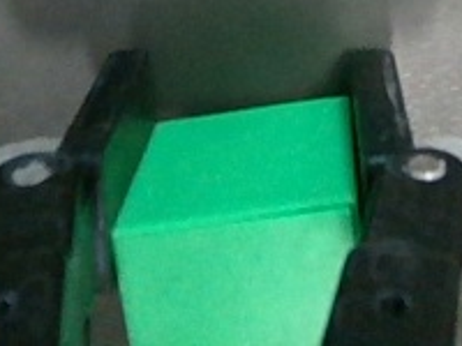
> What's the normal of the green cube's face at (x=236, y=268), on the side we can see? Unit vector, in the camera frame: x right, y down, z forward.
x=-0.06, y=0.50, z=-0.87
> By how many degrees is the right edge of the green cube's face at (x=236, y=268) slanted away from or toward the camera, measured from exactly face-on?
Toward the camera by 3 degrees.
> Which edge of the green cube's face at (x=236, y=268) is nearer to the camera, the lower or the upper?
The upper edge.
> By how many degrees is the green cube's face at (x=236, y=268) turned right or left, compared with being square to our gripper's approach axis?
Right by 1 degree.
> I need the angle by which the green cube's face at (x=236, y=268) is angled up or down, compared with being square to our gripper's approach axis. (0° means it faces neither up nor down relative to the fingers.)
Down by 2 degrees.
